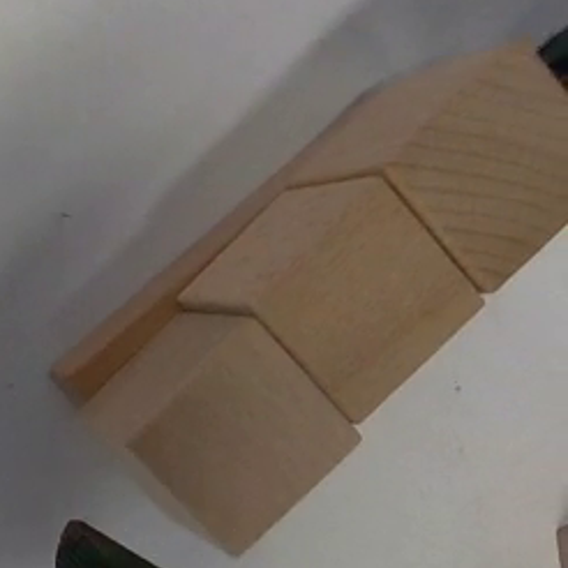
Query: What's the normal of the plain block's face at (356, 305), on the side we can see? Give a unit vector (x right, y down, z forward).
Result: [0.47, -0.01, -0.88]
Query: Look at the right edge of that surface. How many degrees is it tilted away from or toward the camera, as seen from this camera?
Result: 32 degrees away
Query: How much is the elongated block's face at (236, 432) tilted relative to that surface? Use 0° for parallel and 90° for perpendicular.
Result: 0 degrees
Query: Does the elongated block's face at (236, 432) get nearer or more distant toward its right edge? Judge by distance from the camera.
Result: More distant
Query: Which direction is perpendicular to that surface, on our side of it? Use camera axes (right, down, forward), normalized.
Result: [0.47, 0.00, -0.88]
